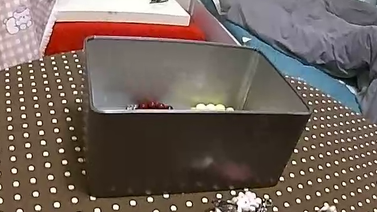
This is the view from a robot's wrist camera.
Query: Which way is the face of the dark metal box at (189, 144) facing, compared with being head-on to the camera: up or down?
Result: Down.
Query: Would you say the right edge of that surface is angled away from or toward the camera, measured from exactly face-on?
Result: Away from the camera.
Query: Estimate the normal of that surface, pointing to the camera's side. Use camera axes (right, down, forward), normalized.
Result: [0.27, 0.58, -0.77]
